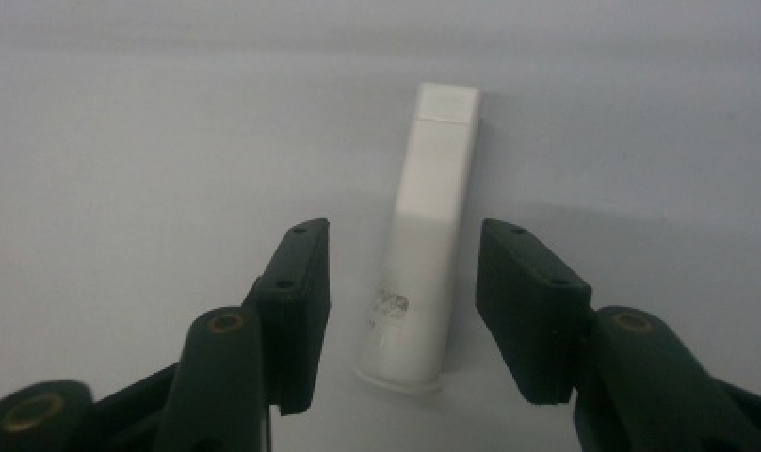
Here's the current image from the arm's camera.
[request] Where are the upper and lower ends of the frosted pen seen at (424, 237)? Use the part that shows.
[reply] (450, 85) and (397, 390)
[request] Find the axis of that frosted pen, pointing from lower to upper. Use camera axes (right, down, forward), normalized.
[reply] x=0.18, y=-0.98, z=0.11
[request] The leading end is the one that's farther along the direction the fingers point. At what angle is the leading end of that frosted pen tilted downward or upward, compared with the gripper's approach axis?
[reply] 66° upward
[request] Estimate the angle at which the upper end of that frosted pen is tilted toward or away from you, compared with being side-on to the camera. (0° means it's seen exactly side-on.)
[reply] 6° away from me
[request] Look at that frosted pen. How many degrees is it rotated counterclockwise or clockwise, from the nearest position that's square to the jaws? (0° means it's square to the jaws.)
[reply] 11° clockwise
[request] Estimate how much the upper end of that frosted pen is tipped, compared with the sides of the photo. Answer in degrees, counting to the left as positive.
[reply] -10
